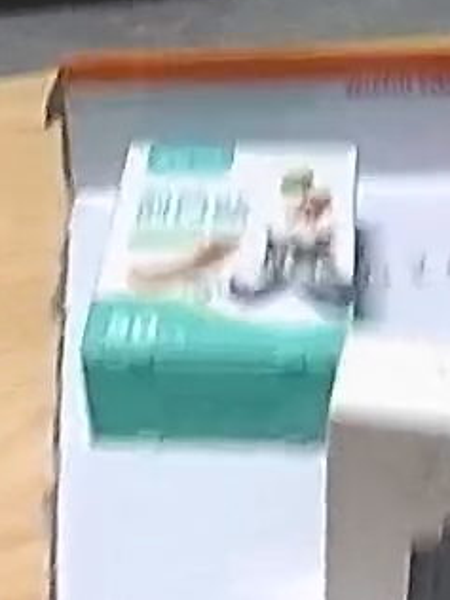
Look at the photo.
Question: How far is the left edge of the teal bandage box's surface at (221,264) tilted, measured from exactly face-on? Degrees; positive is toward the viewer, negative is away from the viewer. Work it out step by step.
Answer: Normal (right, down, forward): (-0.03, -0.79, -0.61)
Result: -3

